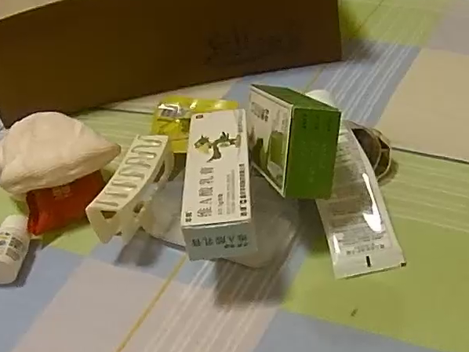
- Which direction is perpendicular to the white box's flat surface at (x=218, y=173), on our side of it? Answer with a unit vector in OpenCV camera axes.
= [-0.13, -0.81, -0.57]
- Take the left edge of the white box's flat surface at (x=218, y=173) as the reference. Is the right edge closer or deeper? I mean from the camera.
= closer
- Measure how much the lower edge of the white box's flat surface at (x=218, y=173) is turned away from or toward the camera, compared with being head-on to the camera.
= 55° toward
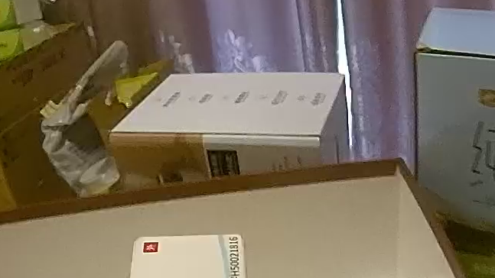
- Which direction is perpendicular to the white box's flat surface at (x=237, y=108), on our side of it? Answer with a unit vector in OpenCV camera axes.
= [-0.14, -0.88, -0.46]
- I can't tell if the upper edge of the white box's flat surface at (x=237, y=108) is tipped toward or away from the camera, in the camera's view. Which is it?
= away
